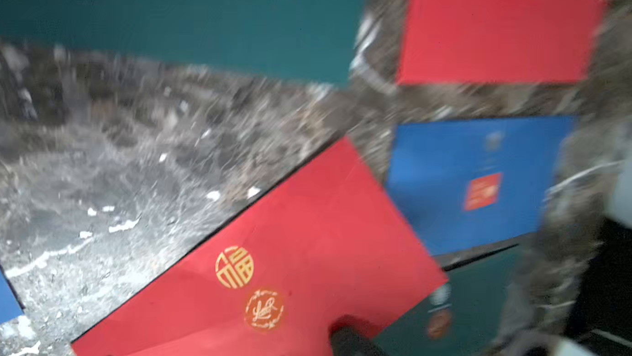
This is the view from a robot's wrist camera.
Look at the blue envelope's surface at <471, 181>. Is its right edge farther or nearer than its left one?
farther
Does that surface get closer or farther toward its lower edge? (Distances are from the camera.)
farther
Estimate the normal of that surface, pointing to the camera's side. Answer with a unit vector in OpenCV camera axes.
(0.63, 0.21, -0.75)
